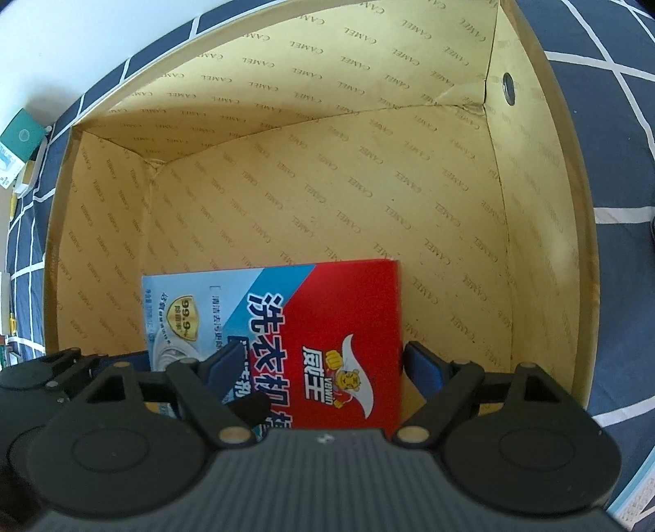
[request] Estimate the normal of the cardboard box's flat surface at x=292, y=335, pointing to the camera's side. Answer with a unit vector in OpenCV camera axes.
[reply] (-0.29, -0.02, -0.96)
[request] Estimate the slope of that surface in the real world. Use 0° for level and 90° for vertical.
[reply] 5°
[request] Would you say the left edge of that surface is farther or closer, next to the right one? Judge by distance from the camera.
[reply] Farther
